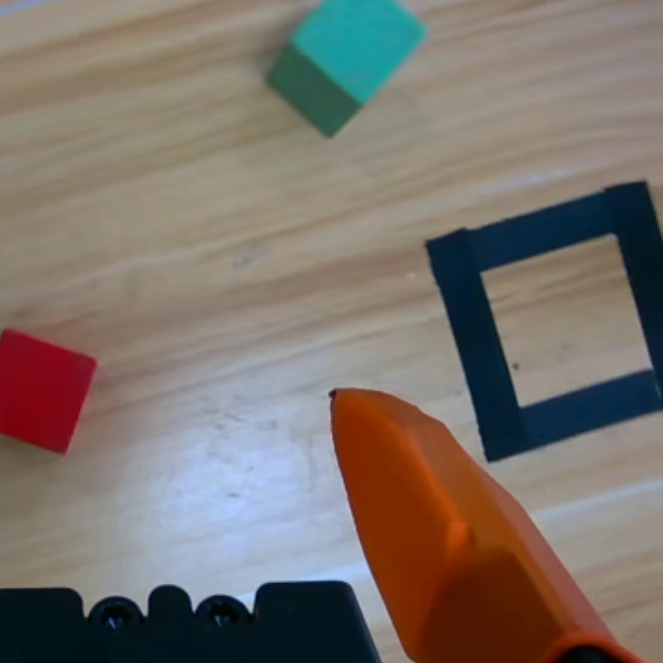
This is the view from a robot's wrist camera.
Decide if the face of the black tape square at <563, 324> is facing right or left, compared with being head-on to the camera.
Right
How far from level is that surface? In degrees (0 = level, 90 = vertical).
0°
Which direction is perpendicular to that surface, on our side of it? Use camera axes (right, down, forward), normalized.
[0.31, -0.07, -0.95]
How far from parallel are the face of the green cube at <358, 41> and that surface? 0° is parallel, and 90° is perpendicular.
0°
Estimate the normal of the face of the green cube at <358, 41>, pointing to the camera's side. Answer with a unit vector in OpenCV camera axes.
[0.30, -0.07, -0.95]
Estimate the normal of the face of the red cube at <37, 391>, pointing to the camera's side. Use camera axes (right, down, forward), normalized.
[0.27, 0.11, -0.96]
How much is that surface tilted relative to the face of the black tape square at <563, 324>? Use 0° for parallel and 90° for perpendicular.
10°
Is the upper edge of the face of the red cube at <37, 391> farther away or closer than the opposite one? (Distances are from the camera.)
Closer
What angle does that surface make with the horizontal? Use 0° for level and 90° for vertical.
10°
